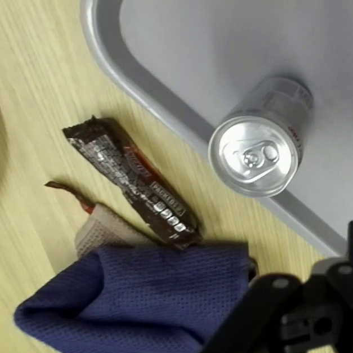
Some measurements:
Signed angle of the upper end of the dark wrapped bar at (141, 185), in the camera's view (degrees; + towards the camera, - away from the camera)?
7
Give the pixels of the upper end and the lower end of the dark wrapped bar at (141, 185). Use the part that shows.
(82, 118) and (194, 245)
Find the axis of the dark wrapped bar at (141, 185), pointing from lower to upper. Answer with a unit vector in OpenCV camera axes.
(-0.59, -0.79, -0.14)
